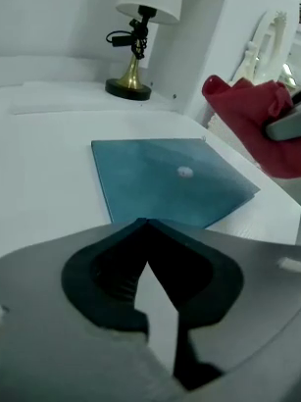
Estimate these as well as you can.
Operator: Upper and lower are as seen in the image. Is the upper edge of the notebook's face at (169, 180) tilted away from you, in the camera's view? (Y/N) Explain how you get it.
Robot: Normal (right, down, forward): [0.28, -0.56, -0.78]
Result: Y
